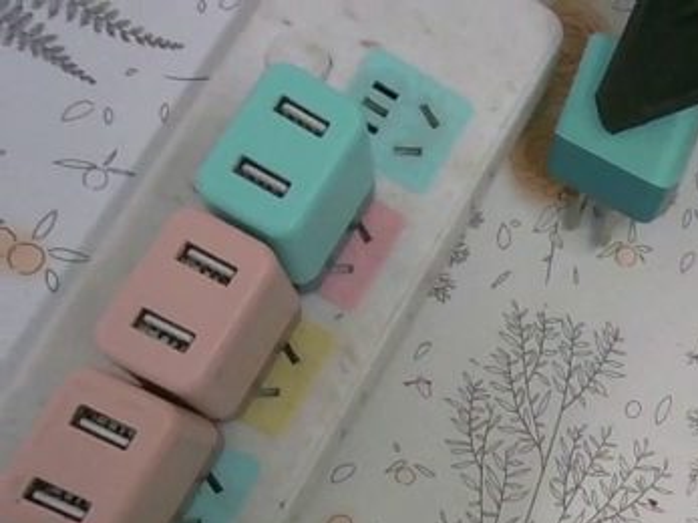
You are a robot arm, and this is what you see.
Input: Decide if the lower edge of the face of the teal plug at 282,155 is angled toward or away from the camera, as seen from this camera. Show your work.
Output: Normal (right, down, forward): (-0.05, -0.33, -0.94)
Result: toward
